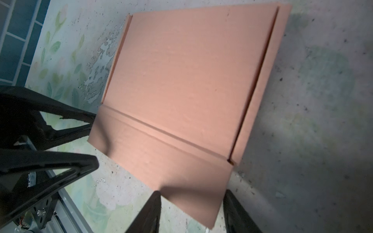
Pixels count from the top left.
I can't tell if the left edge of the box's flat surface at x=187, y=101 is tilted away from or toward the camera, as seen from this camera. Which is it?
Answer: Away
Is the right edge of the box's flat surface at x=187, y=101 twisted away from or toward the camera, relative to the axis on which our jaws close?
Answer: Toward
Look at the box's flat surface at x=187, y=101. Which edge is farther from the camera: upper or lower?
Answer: Upper
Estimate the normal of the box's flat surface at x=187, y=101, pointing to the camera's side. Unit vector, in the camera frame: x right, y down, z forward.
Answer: [-0.42, -0.20, -0.88]
